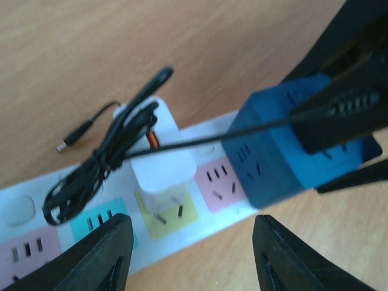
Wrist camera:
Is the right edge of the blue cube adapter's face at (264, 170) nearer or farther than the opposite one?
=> Nearer
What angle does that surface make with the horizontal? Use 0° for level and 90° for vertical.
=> 89 deg
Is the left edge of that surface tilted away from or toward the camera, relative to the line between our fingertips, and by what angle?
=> 64 deg away from the camera
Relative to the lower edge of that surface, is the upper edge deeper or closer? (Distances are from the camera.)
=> Closer
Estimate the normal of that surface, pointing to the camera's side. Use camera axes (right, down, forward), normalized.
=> [-0.90, 0.30, -0.31]
